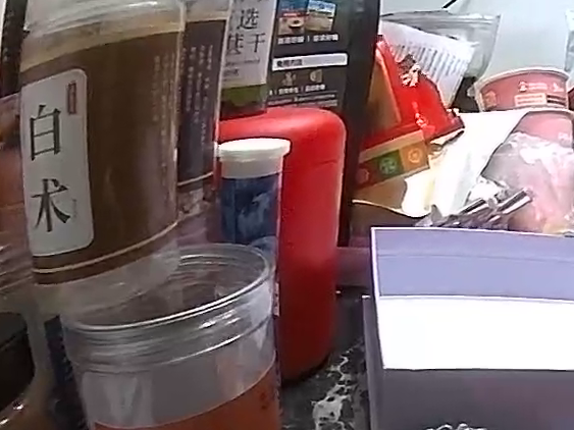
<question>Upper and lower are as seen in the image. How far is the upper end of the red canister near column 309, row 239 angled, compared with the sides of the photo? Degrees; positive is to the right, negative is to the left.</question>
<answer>2</answer>
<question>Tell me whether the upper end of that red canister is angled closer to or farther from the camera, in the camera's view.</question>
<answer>closer</answer>
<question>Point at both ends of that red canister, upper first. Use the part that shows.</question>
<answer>column 319, row 102 and column 309, row 377</answer>
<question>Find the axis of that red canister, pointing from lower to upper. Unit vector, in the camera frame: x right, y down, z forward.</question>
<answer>[-0.02, -0.98, -0.21]</answer>
